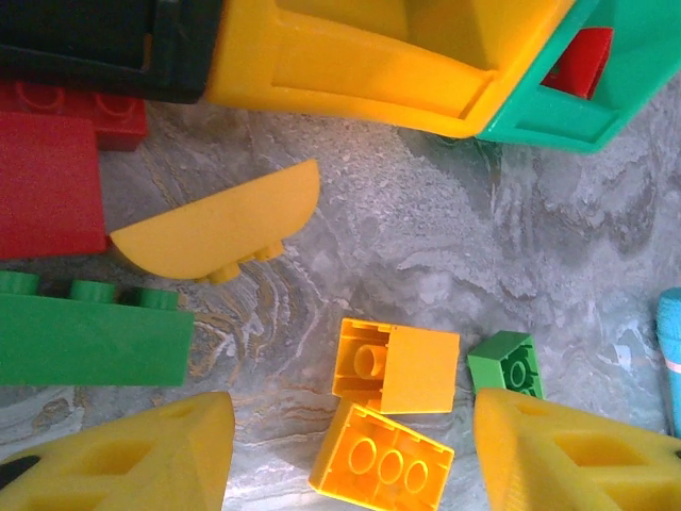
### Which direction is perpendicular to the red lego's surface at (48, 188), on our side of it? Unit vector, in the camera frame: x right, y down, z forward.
(0.57, -0.04, -0.82)

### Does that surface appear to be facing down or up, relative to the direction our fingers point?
up

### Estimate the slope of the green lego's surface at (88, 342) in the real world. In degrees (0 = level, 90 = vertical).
1 degree

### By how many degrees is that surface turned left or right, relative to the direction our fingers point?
39 degrees right

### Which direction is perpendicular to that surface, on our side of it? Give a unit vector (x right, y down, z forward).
(0.57, -0.02, -0.82)

